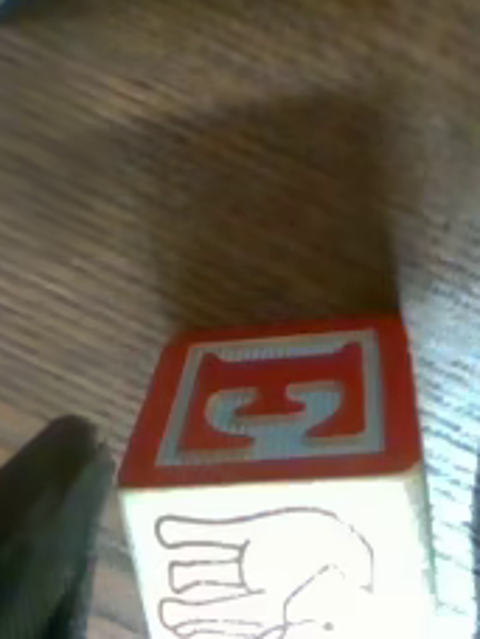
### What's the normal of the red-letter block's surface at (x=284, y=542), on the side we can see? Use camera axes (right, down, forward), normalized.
[-0.10, 0.49, -0.87]

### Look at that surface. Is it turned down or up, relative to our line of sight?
Down

